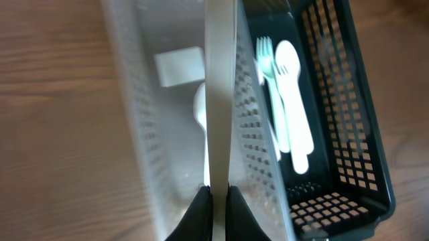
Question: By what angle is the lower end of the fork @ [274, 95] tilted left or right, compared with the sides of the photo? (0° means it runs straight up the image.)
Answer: Right by 13°.

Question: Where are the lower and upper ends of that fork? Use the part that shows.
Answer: [287, 152] and [260, 37]

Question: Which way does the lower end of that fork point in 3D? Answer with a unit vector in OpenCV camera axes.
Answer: x=0.23, y=0.97, z=0.01

